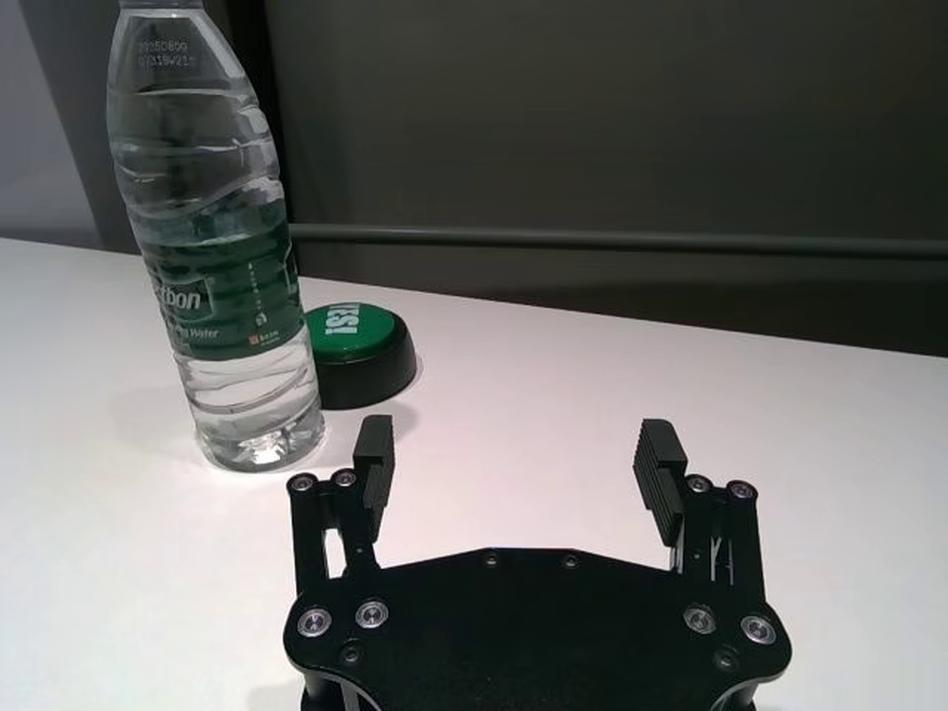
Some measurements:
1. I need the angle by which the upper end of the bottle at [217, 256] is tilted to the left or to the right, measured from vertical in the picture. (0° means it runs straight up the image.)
13 deg left
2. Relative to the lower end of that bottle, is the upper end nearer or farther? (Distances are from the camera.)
Nearer
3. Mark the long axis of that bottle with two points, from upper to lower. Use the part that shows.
[158, 0] and [267, 469]
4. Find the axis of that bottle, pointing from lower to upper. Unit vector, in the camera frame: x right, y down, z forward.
x=-0.01, y=-0.88, z=-0.47
